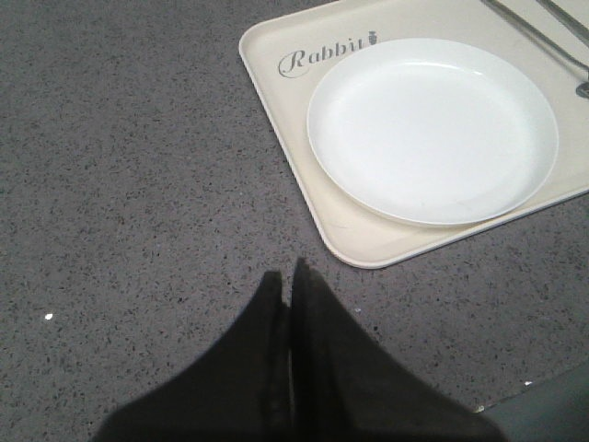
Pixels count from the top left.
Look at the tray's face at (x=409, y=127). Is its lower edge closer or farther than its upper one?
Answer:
Closer
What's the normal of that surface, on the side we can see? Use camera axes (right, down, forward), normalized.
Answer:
(-0.07, -0.50, -0.87)
